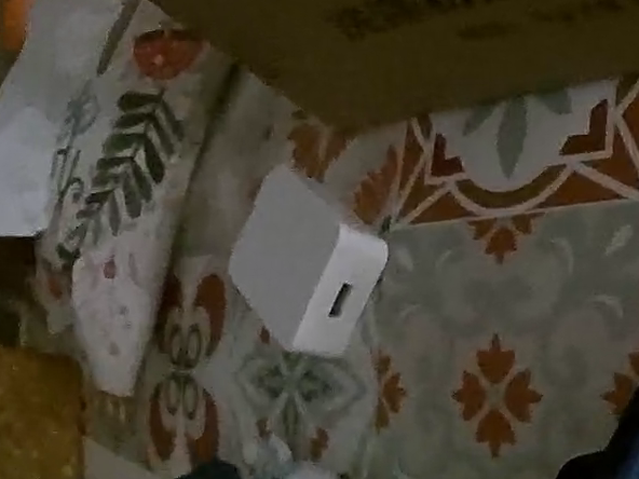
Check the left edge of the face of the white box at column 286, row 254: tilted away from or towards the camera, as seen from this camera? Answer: Away.
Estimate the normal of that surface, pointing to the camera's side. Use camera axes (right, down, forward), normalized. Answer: [-0.74, -0.26, -0.62]
